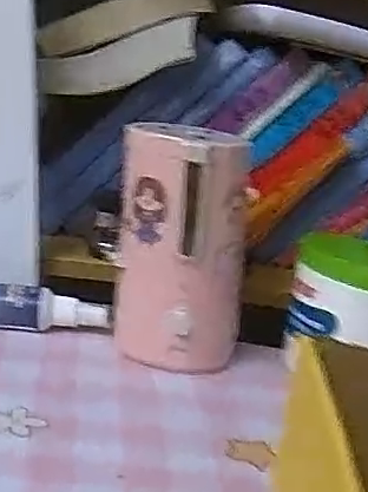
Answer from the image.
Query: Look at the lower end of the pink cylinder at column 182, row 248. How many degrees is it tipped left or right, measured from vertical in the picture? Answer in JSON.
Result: {"direction": "left", "degrees": 2}
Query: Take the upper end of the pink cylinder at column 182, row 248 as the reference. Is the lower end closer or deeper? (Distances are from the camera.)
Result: deeper
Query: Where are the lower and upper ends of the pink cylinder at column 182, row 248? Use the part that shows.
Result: column 176, row 373 and column 184, row 125
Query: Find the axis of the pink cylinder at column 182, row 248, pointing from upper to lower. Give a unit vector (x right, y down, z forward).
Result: (-0.07, 0.97, 0.25)
